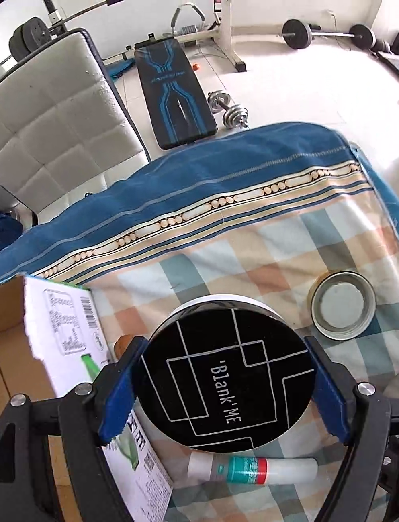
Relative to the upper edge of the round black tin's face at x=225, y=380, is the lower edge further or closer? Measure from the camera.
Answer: Further
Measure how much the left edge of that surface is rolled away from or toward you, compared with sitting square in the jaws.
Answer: 1° away
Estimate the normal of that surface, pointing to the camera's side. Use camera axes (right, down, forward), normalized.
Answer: [-0.09, 0.09, -0.99]
